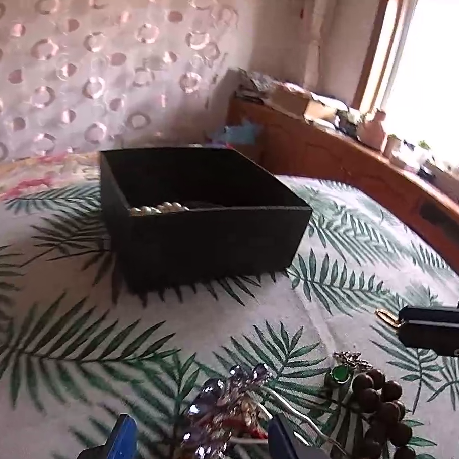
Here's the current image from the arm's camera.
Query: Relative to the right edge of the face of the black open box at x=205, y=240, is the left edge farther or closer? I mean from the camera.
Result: Closer
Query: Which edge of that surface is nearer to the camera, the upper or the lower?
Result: The upper edge
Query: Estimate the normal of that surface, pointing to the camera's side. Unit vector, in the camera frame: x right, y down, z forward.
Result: x=0.45, y=0.53, z=-0.72
